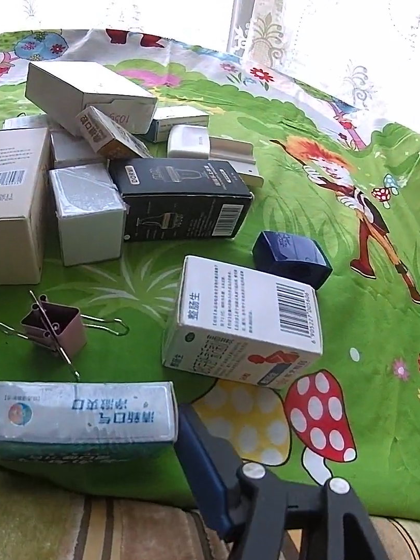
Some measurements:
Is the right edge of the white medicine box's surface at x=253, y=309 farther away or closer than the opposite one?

Farther away

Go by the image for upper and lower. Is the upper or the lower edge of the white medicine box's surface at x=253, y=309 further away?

The upper edge

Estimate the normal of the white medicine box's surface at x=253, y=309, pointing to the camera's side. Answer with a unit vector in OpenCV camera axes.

[0.27, -0.61, -0.75]

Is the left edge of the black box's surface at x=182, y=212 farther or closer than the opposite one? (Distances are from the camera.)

Closer

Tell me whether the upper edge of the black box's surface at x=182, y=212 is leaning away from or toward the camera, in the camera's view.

Toward the camera

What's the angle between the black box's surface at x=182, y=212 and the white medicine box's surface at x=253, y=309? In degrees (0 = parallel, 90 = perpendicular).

89 deg

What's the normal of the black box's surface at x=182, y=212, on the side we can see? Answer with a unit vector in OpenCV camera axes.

[0.31, 0.79, -0.52]

